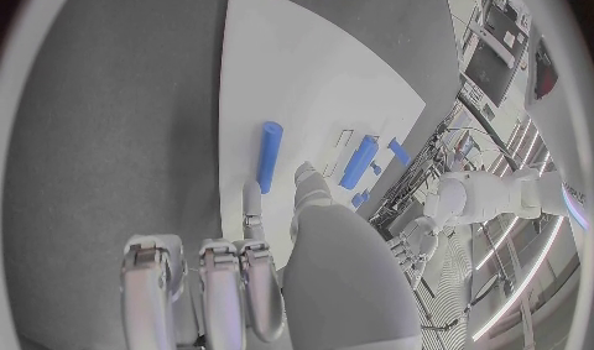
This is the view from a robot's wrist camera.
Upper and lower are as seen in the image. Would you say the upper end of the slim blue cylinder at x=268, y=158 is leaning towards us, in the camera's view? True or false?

True

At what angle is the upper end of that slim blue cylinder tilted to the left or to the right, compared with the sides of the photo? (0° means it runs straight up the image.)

10° right

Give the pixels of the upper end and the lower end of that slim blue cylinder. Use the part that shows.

x=274, y=122 and x=262, y=193

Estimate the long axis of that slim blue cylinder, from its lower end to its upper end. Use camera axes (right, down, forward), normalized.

x=0.28, y=-0.75, z=-0.60

